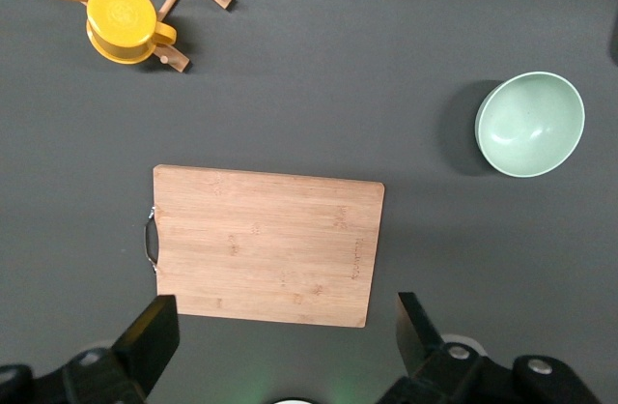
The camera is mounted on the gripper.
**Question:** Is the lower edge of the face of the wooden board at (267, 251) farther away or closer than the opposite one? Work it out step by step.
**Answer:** Normal (right, down, forward): [-0.01, 0.33, -0.94]
Result: farther away

